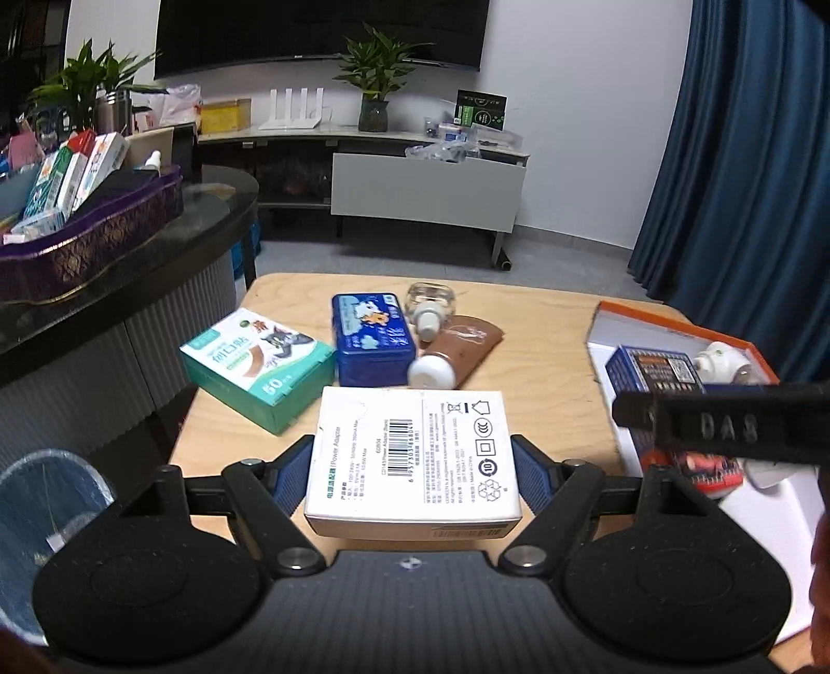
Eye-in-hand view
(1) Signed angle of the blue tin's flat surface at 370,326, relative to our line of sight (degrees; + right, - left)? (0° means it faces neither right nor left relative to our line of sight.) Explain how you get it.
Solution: Normal (right, down, forward): x=0.11, y=-0.82, z=-0.56
Result: 5
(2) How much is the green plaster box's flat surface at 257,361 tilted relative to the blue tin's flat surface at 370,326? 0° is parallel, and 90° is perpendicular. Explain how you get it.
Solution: Normal (right, down, forward): x=0.12, y=-0.81, z=-0.58
Other normal: x=0.11, y=-0.82, z=-0.56
Result: 1 degree
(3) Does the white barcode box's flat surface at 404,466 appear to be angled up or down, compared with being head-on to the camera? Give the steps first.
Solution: Normal (right, down, forward): x=0.04, y=-0.73, z=-0.68
Result: up
